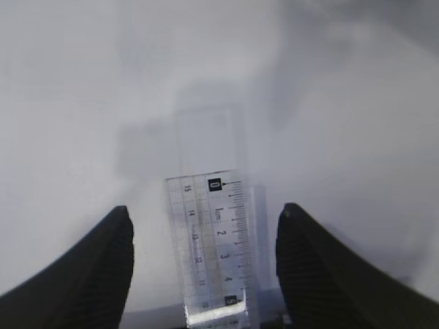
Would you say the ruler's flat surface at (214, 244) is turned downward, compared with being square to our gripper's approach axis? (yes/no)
No

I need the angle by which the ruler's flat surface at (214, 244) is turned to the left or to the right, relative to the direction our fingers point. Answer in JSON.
{"direction": "left", "degrees": 1}

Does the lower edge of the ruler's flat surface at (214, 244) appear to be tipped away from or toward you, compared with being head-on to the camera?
Away

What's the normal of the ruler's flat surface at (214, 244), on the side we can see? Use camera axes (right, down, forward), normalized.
(0.05, 0.25, -0.97)

